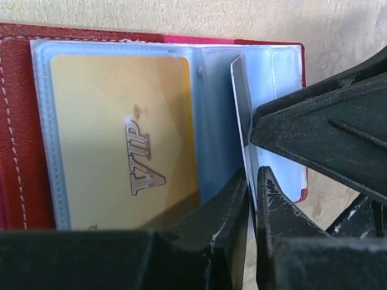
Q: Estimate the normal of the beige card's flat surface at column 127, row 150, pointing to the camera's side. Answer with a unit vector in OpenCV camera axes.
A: x=0.60, y=0.11, z=-0.79
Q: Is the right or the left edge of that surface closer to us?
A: the left edge
